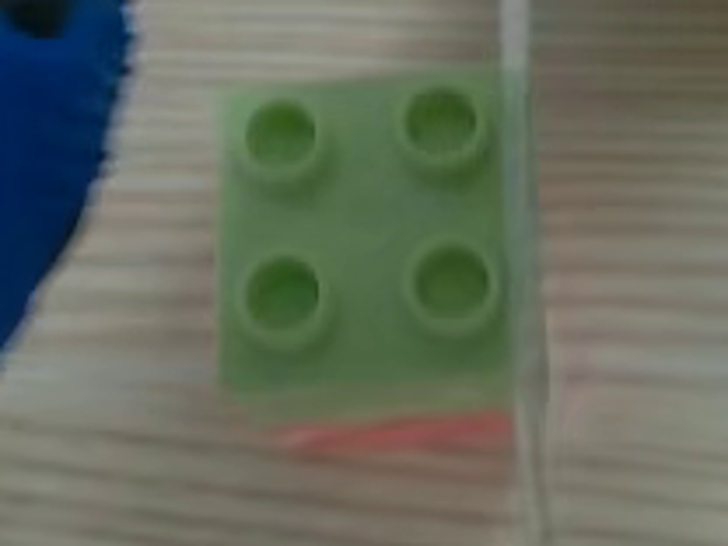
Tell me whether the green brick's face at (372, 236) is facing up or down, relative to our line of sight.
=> Up
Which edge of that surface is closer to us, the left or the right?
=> Right
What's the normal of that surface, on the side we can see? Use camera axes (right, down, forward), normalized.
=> (-0.17, -0.22, -0.96)
